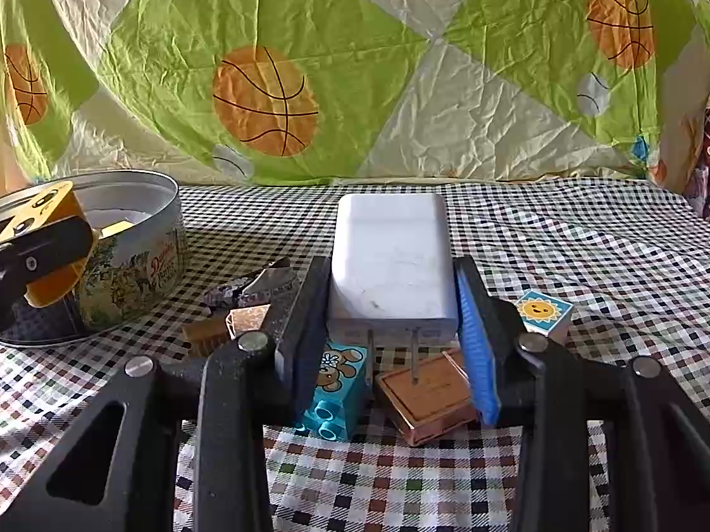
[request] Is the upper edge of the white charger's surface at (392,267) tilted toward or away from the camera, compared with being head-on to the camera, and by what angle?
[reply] Away by 30 degrees.
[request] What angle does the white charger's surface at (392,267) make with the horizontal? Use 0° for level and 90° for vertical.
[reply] 32 degrees.
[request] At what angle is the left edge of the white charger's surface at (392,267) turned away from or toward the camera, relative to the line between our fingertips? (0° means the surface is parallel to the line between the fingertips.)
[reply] Away by 1 degree.
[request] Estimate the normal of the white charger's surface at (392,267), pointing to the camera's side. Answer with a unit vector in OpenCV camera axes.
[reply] x=-0.08, y=-0.51, z=-0.86
